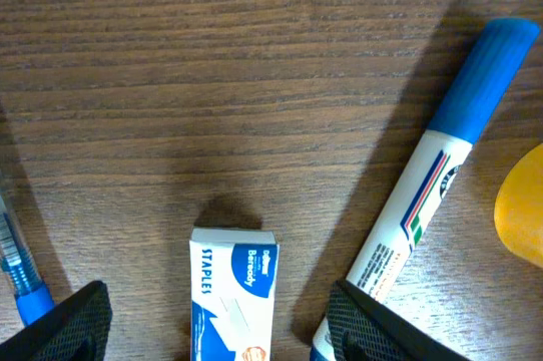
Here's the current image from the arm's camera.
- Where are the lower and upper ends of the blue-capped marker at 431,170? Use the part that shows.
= 361,289 and 521,19
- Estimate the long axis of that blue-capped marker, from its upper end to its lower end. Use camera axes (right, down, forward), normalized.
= (-0.43, 0.89, 0.14)
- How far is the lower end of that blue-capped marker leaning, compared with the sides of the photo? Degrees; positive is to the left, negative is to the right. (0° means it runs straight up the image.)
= 31
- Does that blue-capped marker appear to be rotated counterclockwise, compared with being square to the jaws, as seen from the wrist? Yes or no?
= No
